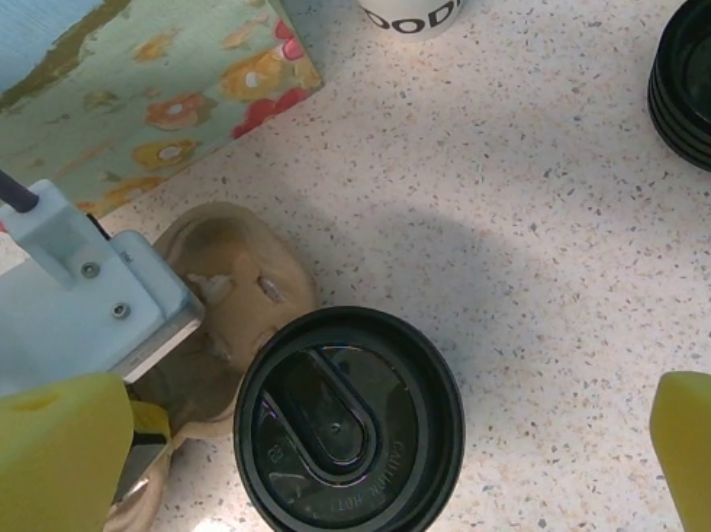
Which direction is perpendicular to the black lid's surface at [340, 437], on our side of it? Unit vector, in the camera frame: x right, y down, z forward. (-0.26, -0.18, -0.95)
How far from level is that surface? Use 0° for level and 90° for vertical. 1 deg
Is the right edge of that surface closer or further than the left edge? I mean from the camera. closer
